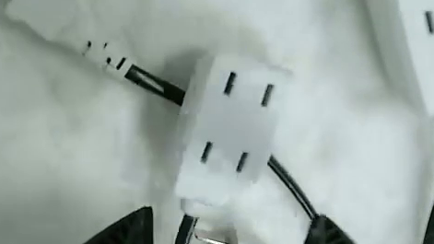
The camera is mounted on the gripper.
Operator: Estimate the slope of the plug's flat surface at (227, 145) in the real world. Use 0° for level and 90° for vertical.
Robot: 3 degrees
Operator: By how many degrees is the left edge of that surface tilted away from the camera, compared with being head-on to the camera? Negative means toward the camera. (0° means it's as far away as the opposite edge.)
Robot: -7
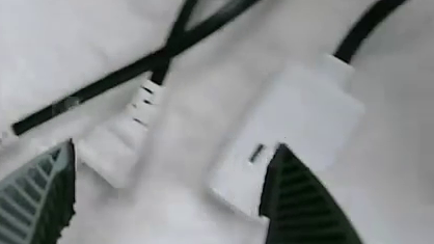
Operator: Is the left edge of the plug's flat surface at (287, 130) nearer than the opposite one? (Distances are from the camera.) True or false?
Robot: True
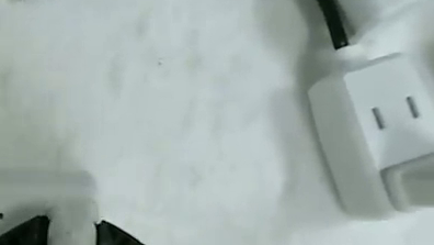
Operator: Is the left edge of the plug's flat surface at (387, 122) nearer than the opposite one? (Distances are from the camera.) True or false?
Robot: True
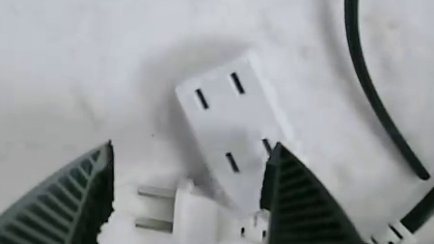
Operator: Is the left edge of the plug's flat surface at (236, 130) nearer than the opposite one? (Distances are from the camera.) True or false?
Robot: True
